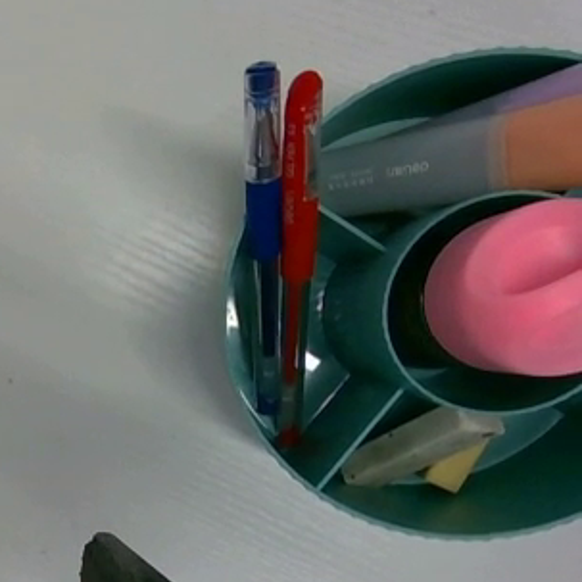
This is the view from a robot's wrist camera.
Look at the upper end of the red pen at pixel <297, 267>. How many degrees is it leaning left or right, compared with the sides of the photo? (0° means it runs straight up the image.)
3° right
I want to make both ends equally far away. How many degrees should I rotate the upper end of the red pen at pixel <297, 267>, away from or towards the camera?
turn it 37° away from the camera
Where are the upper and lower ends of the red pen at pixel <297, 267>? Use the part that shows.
<305, 71> and <289, 446>
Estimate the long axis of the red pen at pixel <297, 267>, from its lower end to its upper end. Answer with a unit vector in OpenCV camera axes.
[0.00, -0.80, -0.60]
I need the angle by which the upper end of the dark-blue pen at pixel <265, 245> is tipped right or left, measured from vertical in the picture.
1° left
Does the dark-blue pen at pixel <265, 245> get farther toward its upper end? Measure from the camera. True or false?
false
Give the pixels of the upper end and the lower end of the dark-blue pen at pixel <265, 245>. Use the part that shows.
<261, 62> and <268, 414>
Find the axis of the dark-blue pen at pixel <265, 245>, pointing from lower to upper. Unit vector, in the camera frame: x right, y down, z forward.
[-0.02, -0.80, -0.60]
